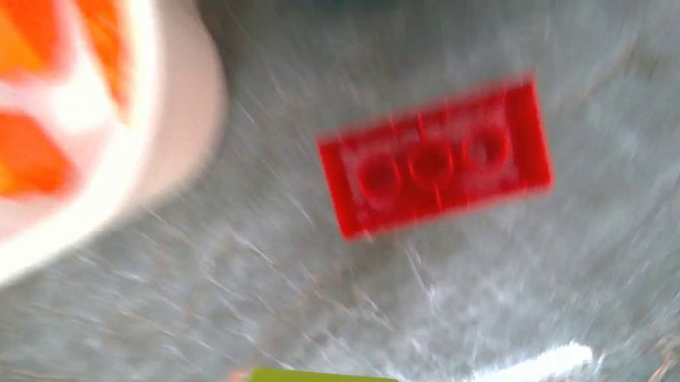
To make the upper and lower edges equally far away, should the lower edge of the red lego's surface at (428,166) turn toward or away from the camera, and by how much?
0 deg
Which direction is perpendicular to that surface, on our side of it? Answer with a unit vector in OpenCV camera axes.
(-0.16, 0.06, -0.98)
